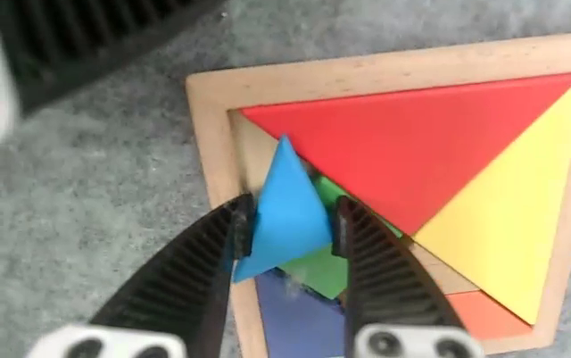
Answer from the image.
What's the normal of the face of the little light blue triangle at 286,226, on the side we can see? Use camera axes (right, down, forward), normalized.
(-0.05, 0.33, -0.94)
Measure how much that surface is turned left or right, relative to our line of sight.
3 degrees left
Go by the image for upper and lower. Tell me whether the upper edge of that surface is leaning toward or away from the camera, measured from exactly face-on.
toward
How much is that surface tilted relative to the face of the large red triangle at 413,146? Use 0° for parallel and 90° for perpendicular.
11 degrees
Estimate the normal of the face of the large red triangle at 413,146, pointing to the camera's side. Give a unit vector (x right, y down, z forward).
(0.11, 0.44, -0.89)
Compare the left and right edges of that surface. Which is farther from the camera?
right
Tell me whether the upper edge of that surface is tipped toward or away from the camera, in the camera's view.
toward
